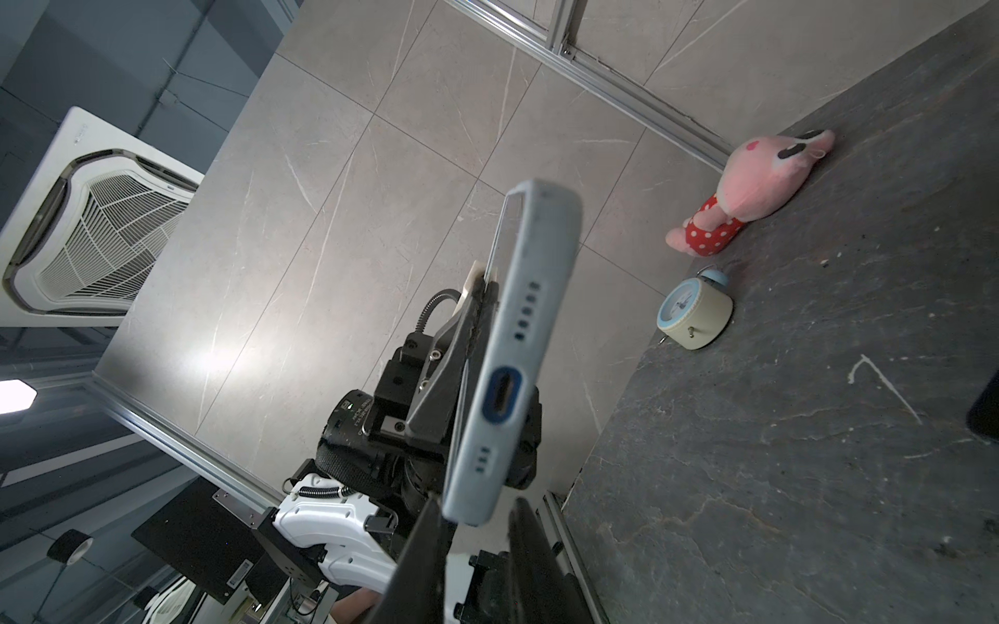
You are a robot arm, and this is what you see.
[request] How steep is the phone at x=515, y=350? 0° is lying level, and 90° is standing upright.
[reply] 14 degrees
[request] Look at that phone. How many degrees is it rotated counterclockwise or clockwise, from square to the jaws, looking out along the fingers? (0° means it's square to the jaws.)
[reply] 16 degrees clockwise
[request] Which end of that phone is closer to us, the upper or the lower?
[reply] the upper end
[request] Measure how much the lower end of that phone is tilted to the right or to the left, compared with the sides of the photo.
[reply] 17 degrees to the left
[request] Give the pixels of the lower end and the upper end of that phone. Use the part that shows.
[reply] x=463, y=525 and x=563, y=186
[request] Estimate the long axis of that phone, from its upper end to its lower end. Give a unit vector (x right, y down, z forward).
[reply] (-0.28, 0.94, 0.21)
